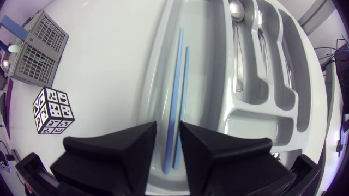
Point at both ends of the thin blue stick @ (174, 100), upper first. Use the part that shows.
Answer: (181, 26) and (165, 174)
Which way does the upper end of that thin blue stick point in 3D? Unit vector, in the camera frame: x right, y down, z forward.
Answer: (0.10, -0.98, 0.19)
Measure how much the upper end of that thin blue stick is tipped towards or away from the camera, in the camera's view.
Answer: 14 degrees away
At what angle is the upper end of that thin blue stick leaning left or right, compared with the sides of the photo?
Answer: 6 degrees right
